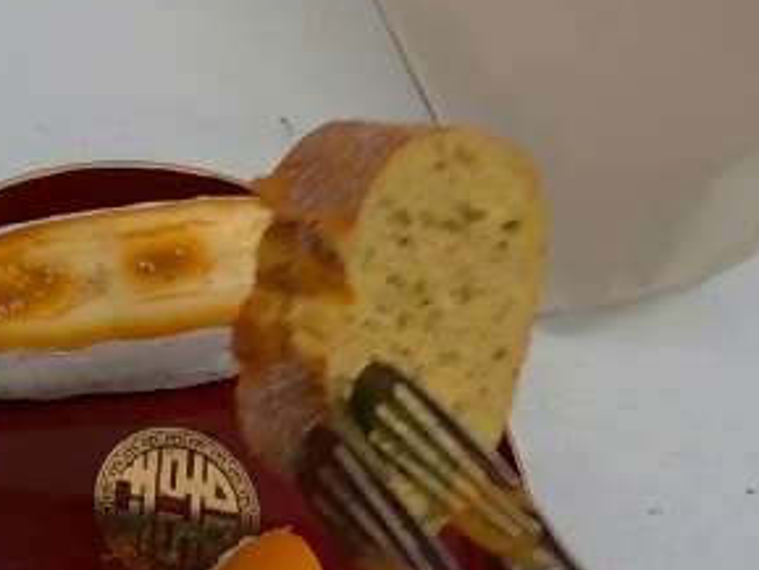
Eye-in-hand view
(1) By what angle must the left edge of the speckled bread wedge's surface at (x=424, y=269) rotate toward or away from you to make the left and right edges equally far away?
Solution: turn it 40 degrees away from me
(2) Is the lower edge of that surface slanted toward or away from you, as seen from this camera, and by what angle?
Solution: 2 degrees toward
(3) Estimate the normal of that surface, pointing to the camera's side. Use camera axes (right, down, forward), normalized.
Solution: (0.61, -0.02, -0.79)
